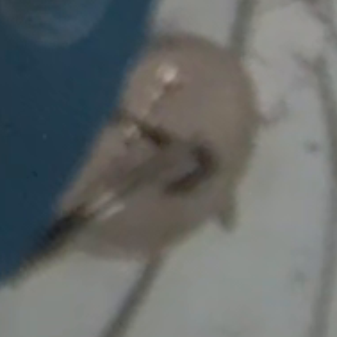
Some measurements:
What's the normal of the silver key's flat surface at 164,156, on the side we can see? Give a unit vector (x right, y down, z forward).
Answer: [0.67, 0.39, -0.63]
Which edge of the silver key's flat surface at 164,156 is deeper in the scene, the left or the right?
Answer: Right
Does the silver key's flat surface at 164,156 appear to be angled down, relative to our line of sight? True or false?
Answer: True
